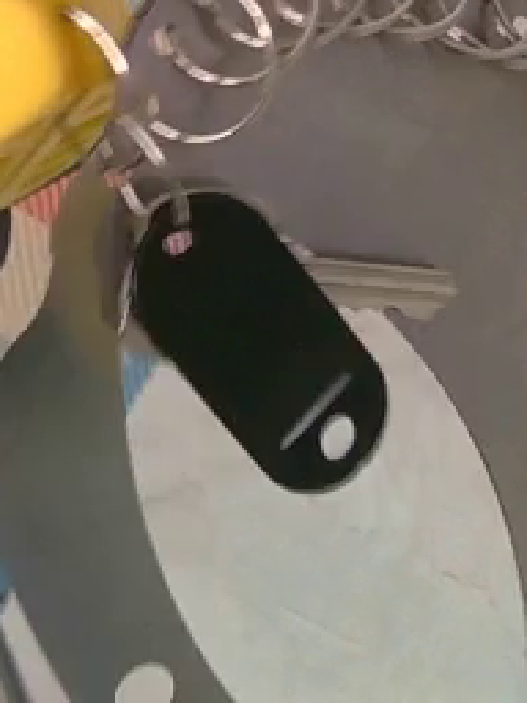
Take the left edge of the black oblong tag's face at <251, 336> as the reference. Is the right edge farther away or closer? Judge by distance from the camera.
Farther away.
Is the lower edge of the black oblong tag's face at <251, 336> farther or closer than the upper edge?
Farther.
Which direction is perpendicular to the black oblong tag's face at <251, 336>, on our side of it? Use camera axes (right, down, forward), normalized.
[0.30, 0.22, -0.93]
